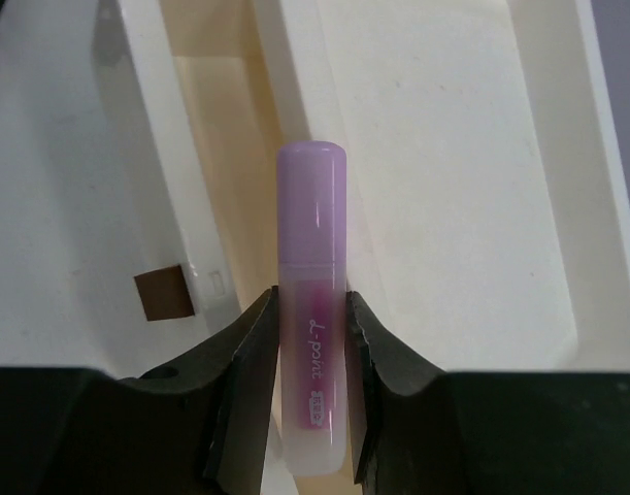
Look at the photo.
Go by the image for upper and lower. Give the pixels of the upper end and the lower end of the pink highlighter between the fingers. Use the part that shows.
x=310, y=141 and x=310, y=475
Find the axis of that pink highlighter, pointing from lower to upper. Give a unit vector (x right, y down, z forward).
x=0.00, y=-1.00, z=-0.03
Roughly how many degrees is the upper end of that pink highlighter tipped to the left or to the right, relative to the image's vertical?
0°
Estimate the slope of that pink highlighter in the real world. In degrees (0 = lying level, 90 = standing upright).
7°
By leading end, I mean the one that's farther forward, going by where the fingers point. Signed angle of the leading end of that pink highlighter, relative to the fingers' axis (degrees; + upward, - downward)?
42
